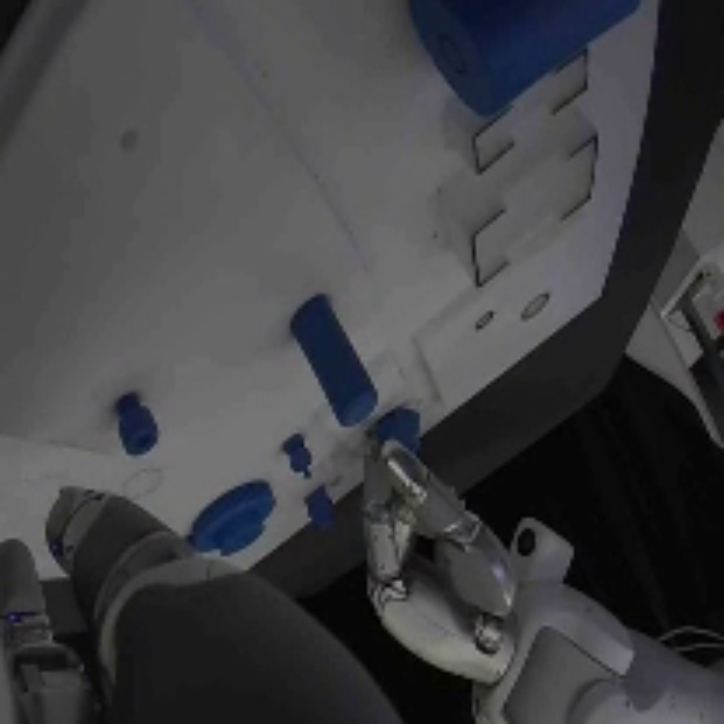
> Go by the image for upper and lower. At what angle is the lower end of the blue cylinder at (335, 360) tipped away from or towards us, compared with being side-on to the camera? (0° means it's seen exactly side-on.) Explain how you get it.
Ends: lower (364, 418); upper (304, 304)
Axis, upper to lower (right, down, forward): x=0.51, y=0.77, z=-0.38
Result: towards us by 24 deg
